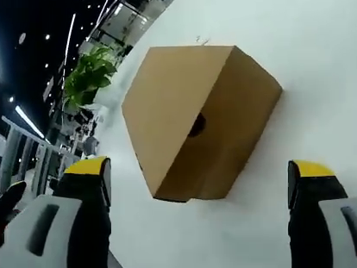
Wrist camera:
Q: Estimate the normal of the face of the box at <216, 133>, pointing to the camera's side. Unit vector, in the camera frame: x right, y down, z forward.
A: (0.36, 0.40, -0.84)
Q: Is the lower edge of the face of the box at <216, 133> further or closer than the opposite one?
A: further
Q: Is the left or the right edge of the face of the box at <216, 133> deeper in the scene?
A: right
